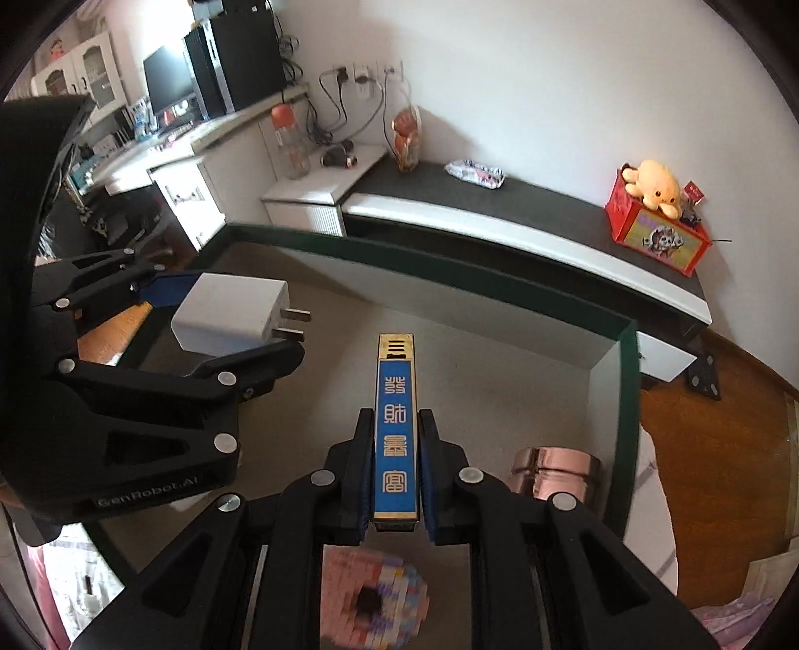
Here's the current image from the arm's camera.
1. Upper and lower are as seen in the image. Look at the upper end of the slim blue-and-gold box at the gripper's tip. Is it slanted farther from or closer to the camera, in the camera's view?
farther
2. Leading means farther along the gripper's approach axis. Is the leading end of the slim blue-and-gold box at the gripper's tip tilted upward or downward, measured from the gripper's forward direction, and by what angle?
25° up
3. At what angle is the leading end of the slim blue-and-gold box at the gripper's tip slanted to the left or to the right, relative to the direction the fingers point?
0°
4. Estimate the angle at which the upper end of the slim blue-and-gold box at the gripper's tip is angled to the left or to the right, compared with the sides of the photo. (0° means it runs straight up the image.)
0°
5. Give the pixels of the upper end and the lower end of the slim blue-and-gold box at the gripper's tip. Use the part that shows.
column 395, row 333 and column 396, row 530
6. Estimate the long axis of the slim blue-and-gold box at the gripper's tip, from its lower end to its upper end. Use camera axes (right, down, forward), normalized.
[-0.01, -0.60, 0.80]
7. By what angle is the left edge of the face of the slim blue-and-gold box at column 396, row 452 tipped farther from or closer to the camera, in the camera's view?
1° closer
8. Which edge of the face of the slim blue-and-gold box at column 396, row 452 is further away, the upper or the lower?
upper
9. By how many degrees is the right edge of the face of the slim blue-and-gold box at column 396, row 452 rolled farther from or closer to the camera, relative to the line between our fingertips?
0°
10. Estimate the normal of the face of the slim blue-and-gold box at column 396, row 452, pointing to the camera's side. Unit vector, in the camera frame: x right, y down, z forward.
[0.02, -0.80, -0.60]
